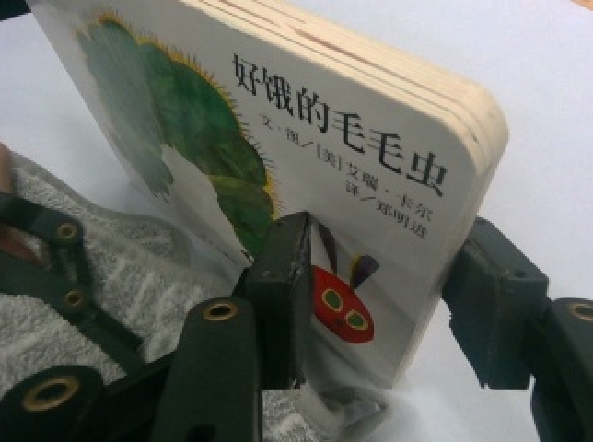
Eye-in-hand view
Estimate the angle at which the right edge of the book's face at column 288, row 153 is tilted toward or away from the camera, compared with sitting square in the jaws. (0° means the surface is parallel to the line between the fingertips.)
Toward the camera by 38°

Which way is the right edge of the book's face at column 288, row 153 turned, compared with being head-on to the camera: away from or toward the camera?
Toward the camera

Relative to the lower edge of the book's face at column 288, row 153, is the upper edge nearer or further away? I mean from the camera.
Nearer

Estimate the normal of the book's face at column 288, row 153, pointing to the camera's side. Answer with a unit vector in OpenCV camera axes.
(-0.68, 0.56, -0.48)

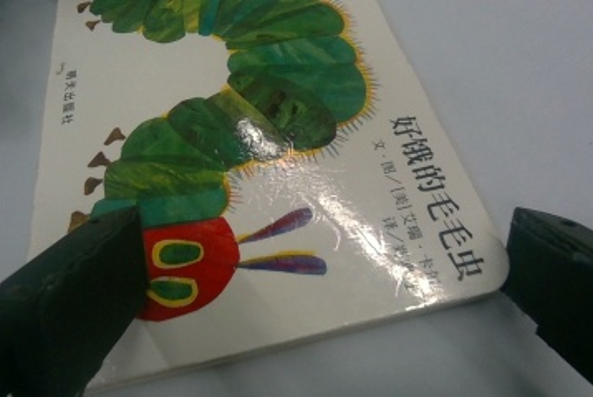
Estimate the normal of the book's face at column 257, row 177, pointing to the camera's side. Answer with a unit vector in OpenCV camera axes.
(-0.07, -0.41, -0.91)

